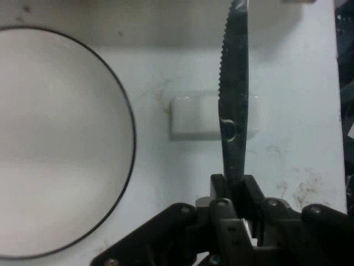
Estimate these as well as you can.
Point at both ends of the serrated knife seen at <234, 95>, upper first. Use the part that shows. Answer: <236, 0> and <233, 183>
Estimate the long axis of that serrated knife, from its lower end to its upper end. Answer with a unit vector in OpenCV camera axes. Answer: x=-0.03, y=-0.97, z=-0.25
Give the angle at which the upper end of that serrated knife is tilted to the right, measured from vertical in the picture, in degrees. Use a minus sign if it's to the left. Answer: 1
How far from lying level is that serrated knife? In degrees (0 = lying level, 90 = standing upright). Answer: 20°
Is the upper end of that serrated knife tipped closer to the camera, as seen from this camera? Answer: yes
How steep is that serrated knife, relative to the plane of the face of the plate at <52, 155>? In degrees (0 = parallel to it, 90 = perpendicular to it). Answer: 19°
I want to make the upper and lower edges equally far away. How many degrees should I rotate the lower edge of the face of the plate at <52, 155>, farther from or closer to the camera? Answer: turn it 1° farther from the camera
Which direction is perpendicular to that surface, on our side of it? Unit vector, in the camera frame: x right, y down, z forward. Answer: x=-0.01, y=-0.09, z=-1.00
